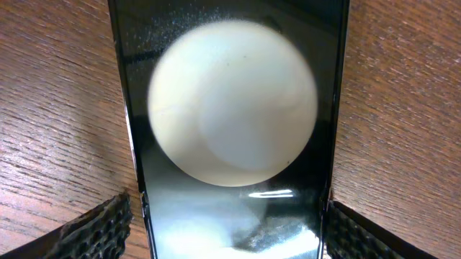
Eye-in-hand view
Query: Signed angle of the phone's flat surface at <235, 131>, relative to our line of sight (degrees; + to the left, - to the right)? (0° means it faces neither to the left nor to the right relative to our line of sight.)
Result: -2
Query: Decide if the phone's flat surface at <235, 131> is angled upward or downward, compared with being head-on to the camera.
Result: down
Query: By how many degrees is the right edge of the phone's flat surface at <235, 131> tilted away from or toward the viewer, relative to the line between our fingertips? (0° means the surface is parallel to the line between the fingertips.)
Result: away by 1 degree
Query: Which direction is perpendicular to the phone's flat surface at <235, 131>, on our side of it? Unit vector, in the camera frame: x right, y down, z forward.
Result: x=0.01, y=0.29, z=-0.96
